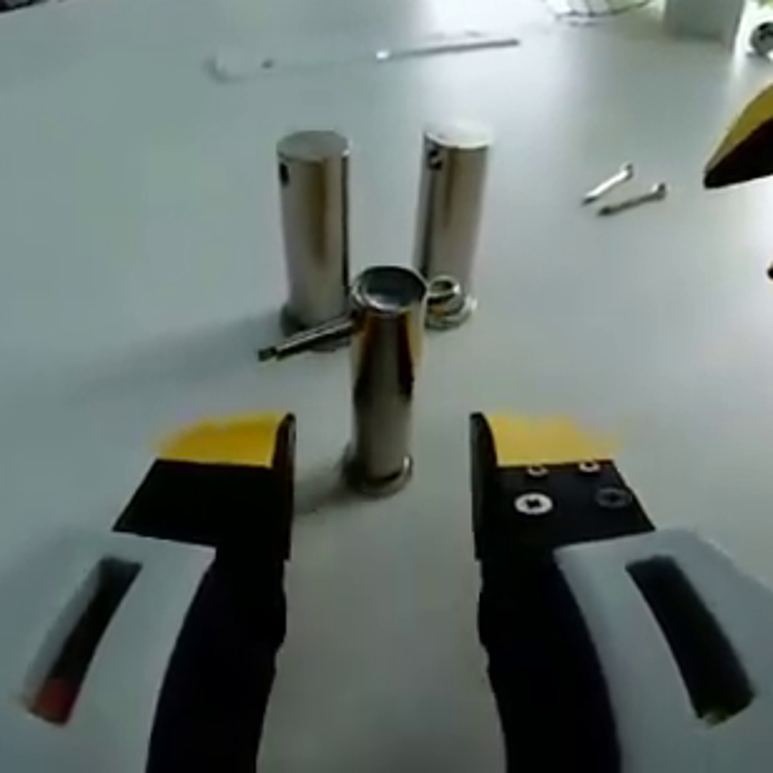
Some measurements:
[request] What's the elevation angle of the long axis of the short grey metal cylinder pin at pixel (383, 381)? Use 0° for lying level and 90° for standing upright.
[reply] 88°.
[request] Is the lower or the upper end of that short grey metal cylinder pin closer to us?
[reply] Upper.
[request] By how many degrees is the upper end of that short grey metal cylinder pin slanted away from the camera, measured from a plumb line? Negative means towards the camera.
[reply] 2
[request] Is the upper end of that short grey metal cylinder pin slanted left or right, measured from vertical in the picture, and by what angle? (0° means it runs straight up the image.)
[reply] 4° right.
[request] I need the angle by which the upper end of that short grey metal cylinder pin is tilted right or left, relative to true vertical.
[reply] 1° left.
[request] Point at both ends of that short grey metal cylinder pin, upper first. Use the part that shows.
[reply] (391, 266) and (375, 496)
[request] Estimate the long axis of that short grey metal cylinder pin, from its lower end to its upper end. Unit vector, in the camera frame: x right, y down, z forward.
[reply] (0.05, -0.65, -0.76)
